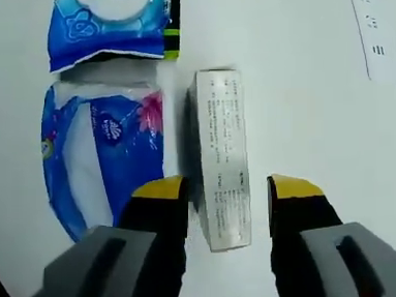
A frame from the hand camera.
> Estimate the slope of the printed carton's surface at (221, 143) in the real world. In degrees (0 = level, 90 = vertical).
3 degrees
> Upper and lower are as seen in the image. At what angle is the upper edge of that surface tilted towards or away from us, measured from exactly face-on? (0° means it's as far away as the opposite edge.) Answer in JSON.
{"direction": "towards", "degrees": 4}
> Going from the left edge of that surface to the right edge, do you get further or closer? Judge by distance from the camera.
further
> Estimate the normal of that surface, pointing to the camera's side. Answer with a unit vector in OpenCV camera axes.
[0.11, 0.09, -0.99]
